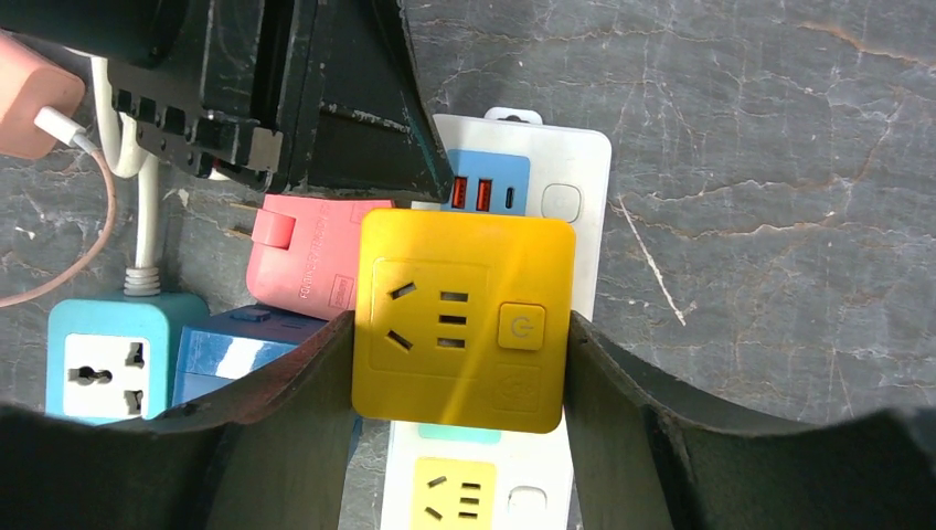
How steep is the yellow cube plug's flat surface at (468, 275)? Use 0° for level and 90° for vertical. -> 5 deg.
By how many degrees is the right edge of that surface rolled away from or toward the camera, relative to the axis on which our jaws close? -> Toward by 4 deg.
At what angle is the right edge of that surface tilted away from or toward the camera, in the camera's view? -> Toward by 4 deg.
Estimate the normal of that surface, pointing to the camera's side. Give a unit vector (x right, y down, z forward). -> (-0.06, 0.03, -1.00)
